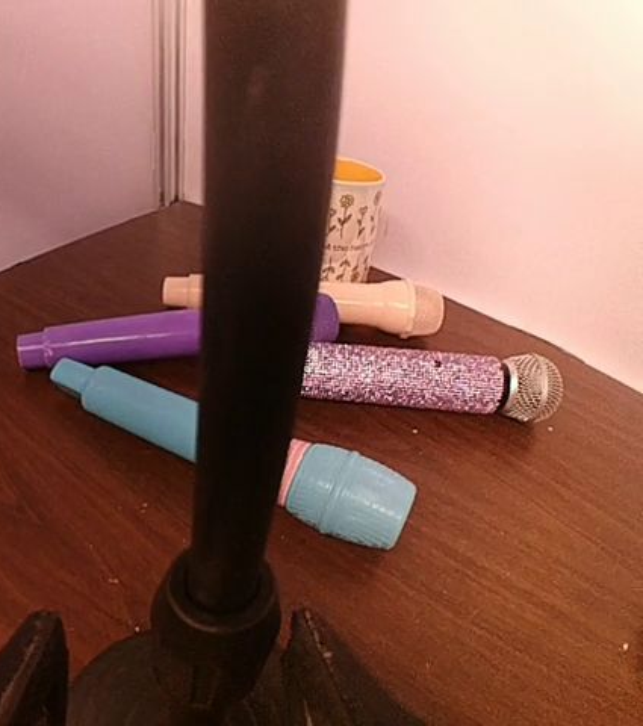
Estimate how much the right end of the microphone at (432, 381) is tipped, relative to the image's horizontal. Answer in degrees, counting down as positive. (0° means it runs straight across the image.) 6
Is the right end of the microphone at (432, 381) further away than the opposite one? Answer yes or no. Yes.
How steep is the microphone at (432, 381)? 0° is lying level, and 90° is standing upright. 2 degrees.
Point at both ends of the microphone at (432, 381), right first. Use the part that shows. (562, 394) and (303, 368)
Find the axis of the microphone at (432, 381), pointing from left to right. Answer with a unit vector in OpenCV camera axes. [0.99, 0.10, 0.12]
